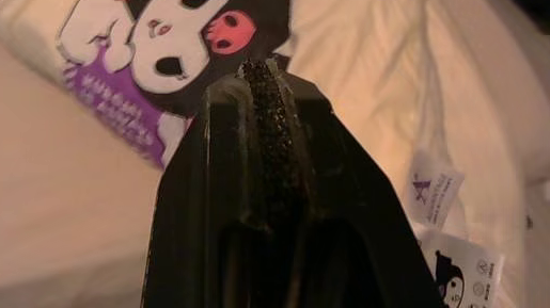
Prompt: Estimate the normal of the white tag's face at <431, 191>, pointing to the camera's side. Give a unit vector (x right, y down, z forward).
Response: (0.59, 0.00, -0.80)

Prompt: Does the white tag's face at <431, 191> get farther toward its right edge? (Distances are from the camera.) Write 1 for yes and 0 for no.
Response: 1

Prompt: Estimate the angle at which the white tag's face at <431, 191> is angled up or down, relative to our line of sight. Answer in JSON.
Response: {"direction": "down", "degrees": 2}

